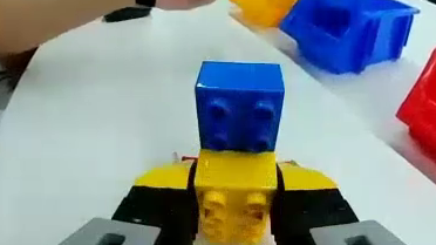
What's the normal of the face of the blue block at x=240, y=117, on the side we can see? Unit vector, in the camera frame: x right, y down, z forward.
x=-0.10, y=0.64, z=-0.76
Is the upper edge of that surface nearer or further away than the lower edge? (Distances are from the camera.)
Nearer
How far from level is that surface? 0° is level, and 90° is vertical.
87°
